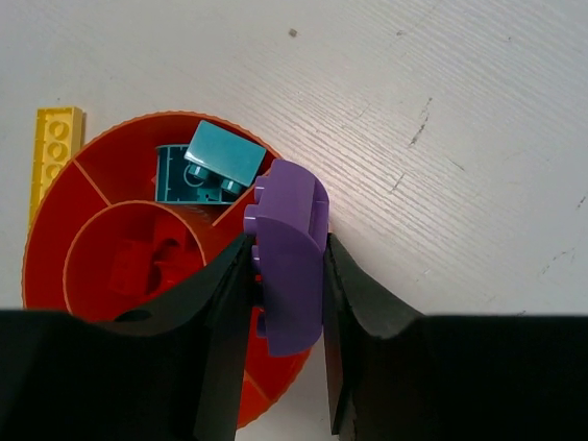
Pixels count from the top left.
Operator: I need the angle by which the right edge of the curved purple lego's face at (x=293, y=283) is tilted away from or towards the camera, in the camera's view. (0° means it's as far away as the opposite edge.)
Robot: 1 deg towards
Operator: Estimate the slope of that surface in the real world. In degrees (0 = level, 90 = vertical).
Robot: 37 deg
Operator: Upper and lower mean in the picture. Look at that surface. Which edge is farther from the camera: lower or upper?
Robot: lower
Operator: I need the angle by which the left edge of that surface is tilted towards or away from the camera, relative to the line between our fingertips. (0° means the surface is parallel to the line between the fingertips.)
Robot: 1 deg towards
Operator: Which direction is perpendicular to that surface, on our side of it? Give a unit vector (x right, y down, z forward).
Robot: x=-0.01, y=0.55, z=-0.83
